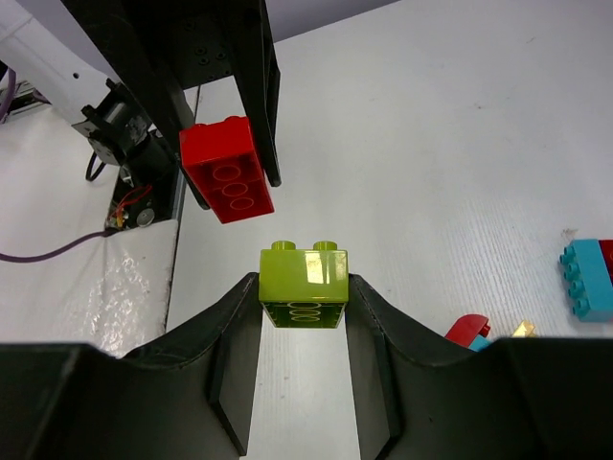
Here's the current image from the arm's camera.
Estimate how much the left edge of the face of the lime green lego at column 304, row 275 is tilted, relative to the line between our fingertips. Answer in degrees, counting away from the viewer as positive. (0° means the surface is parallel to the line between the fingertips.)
2
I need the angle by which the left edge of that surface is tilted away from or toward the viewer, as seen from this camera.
3 degrees away
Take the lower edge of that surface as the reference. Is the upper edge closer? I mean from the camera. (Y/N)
N
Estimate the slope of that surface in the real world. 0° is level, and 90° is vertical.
17 degrees
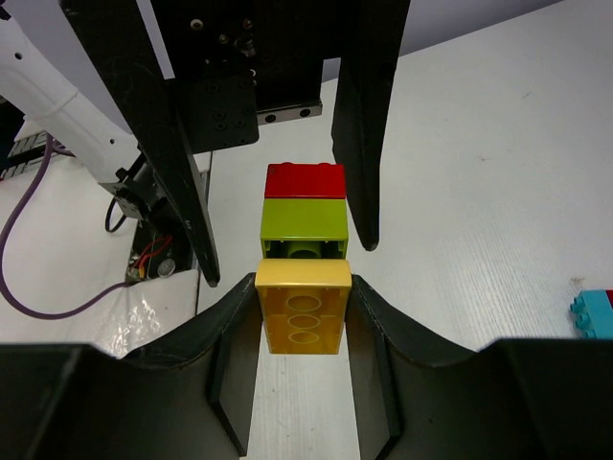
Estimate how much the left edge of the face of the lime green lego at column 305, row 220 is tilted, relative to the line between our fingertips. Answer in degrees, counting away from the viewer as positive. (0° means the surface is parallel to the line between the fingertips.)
-1
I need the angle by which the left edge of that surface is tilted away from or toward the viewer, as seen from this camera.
0 degrees
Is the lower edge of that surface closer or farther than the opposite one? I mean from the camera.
Closer
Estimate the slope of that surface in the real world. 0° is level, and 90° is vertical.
18 degrees
